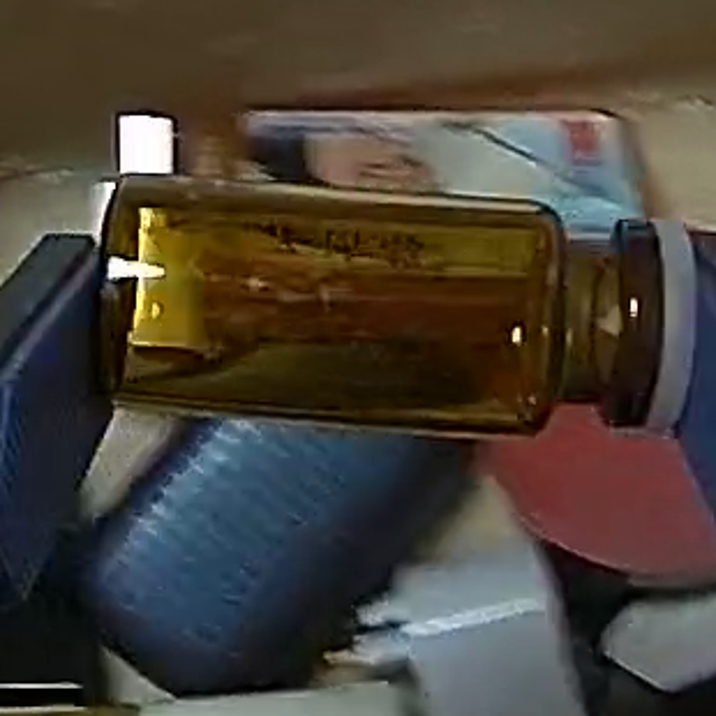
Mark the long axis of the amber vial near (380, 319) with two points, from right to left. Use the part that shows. (663, 330) and (97, 299)
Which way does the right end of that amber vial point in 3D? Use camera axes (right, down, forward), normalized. (1.00, 0.06, 0.01)
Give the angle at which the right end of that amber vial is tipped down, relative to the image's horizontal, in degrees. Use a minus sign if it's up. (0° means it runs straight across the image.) 3
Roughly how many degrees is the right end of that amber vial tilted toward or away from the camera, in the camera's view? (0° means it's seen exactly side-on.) Away from the camera by 2 degrees.
